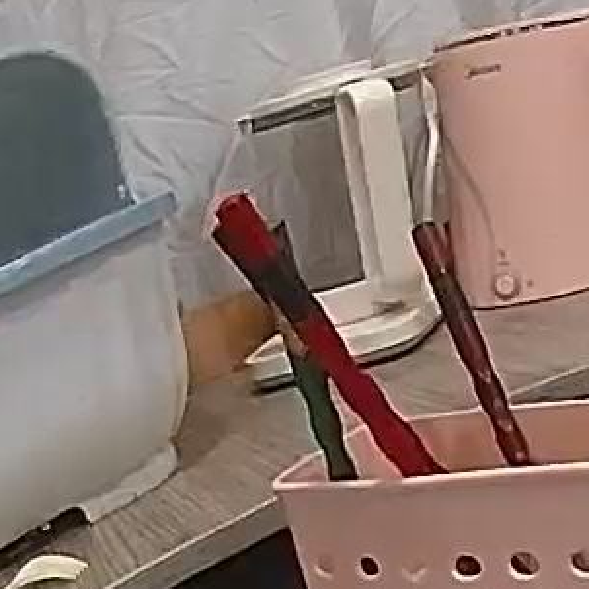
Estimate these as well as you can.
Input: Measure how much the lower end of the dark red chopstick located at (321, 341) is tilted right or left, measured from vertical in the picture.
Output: Right by 37°
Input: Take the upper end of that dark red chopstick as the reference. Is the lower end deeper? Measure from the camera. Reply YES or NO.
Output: YES
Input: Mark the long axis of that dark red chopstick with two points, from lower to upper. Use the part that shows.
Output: (427, 479) and (218, 203)
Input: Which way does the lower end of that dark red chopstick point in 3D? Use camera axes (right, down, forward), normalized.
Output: (0.59, 0.76, 0.27)
